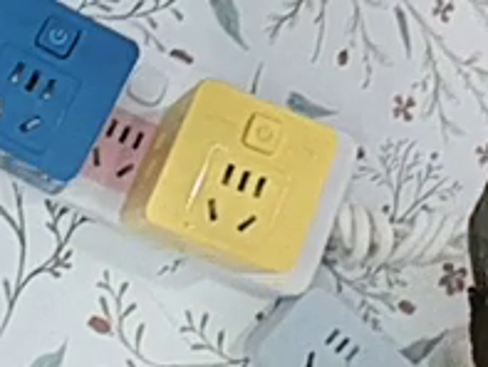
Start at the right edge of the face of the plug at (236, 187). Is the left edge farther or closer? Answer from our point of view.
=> Closer
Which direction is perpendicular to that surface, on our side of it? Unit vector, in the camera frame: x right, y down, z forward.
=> x=0.29, y=-0.08, z=-0.95
